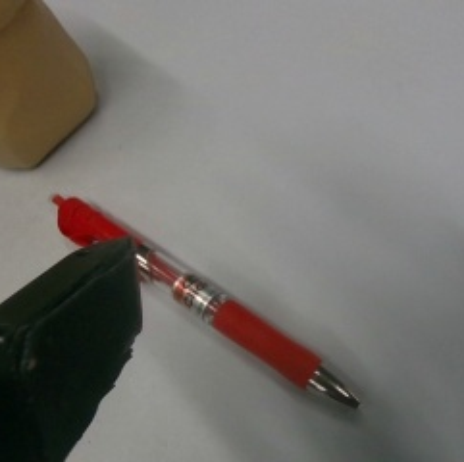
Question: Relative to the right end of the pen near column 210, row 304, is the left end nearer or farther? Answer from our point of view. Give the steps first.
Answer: Ends: left column 53, row 197; right column 359, row 404
Axis, right to left (right, down, forward): [-0.76, -0.45, 0.47]
Result: Farther

